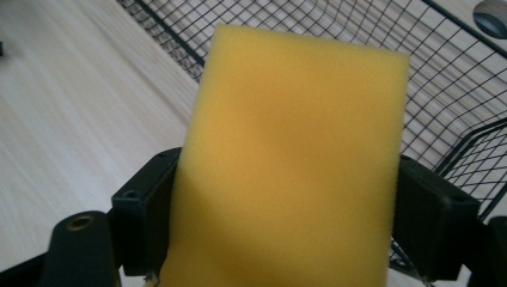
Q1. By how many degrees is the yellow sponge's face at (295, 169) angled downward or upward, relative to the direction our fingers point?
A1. Upward by 23°

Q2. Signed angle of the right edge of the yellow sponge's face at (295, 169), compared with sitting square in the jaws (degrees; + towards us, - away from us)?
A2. 3

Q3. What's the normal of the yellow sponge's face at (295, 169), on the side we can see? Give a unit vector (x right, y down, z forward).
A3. x=-0.04, y=-0.10, z=-0.99

